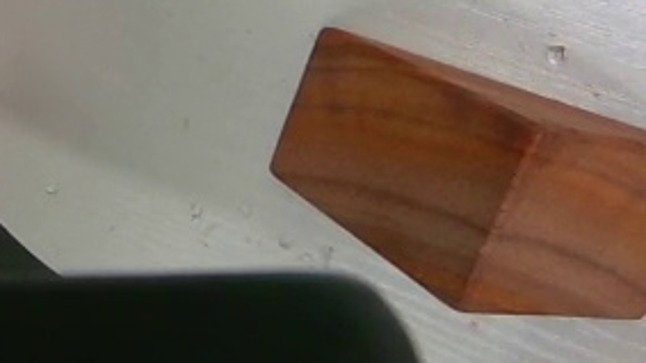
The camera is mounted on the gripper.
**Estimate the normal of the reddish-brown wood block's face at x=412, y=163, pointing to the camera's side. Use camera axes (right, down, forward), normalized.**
[-0.69, -0.05, -0.72]

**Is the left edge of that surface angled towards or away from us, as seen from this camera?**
Away.

